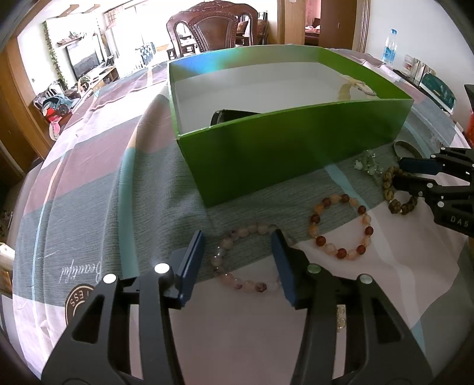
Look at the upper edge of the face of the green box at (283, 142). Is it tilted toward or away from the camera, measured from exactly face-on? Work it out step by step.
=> Normal (right, down, forward): (0.33, 0.77, -0.54)
Result: Toward the camera
